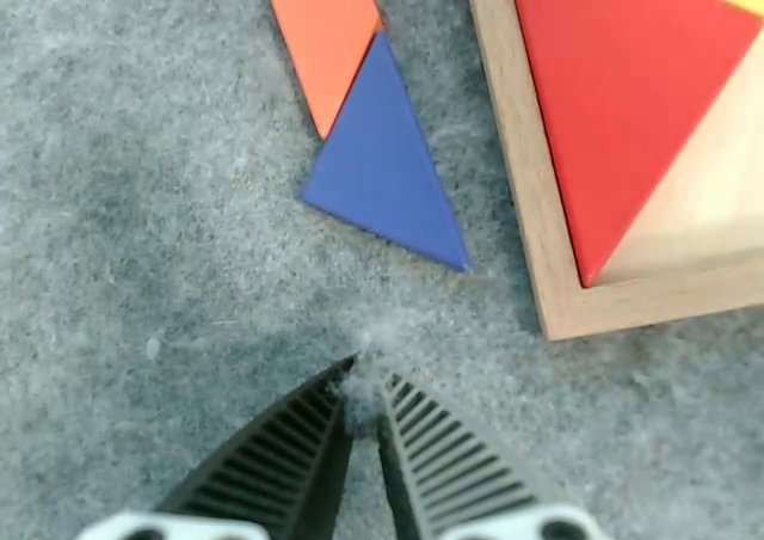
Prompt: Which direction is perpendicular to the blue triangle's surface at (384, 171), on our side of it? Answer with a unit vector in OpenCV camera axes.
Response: (-0.20, -0.15, -0.97)

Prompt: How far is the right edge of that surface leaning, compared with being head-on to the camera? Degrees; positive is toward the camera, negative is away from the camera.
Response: 12

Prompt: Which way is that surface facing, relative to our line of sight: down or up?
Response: up

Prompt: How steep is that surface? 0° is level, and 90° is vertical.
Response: 0°

